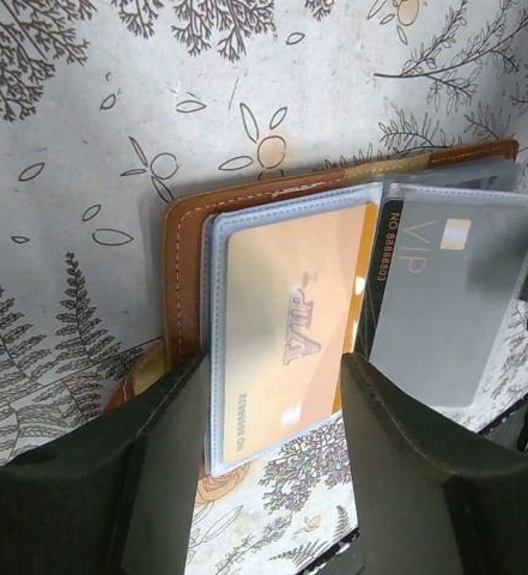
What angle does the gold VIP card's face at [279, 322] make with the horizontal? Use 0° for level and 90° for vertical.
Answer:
1 degree.
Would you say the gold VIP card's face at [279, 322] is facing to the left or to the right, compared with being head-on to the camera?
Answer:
To the right.
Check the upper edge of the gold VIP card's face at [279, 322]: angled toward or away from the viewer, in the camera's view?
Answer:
Toward the viewer.
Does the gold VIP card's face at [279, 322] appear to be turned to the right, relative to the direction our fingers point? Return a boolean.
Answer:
True
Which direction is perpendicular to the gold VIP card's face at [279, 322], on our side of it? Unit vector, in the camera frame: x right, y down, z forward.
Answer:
[0.57, 0.44, -0.70]
